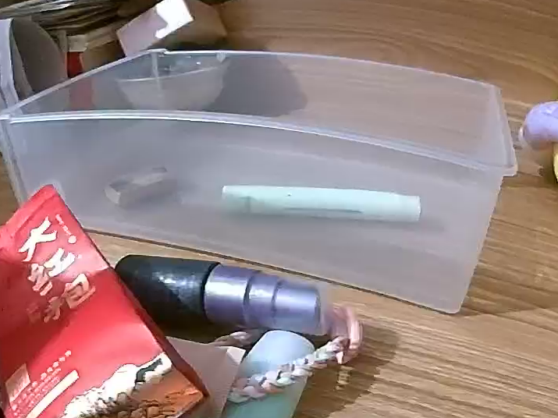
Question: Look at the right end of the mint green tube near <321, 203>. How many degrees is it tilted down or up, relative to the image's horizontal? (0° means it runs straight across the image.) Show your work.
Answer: Ends: right <421, 212>; left <221, 199>
Result: 4° down.

